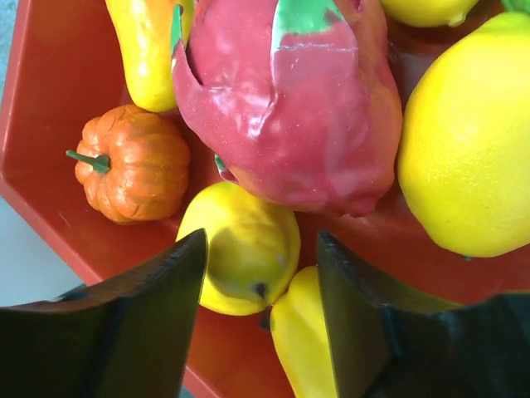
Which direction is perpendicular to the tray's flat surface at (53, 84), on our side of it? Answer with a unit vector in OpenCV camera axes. [0.72, 0.54, -0.44]
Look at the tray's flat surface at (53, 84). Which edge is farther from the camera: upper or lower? lower
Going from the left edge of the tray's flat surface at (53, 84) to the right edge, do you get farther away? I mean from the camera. yes
